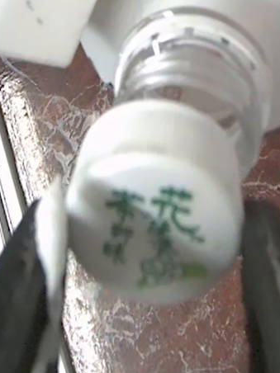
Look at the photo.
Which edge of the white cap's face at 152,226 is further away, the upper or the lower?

Lower.

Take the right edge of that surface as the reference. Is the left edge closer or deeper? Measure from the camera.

Deeper.

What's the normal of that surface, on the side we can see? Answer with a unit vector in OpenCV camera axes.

(-0.16, 0.64, -0.75)

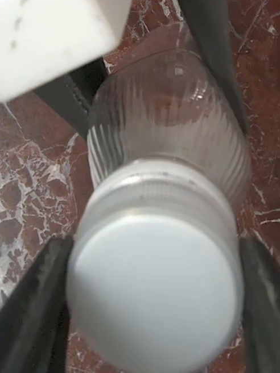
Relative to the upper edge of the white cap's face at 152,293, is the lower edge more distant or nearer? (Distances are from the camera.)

More distant.

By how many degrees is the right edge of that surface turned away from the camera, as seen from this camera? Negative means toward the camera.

-2

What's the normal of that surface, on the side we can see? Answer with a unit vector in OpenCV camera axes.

(-0.06, 0.48, -0.88)

